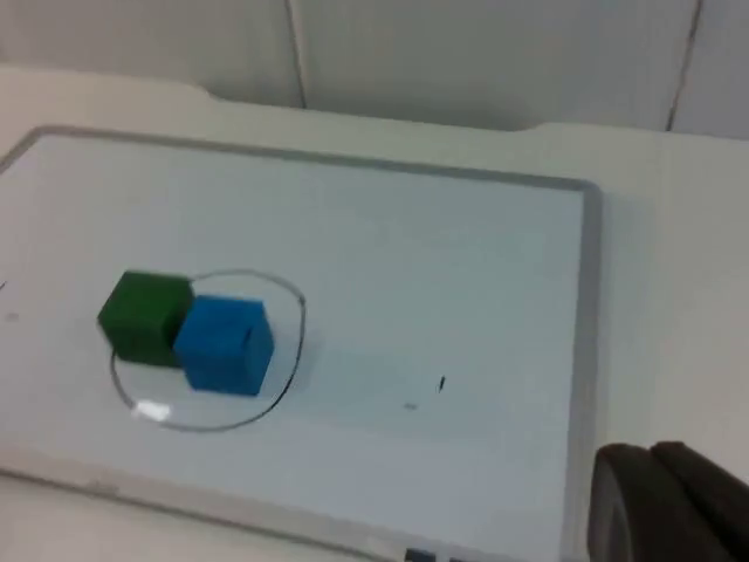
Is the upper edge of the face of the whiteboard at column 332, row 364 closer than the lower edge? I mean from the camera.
no
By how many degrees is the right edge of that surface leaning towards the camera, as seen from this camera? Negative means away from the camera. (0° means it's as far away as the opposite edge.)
6
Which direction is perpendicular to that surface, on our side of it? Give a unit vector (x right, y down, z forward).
x=-0.04, y=-0.73, z=-0.68
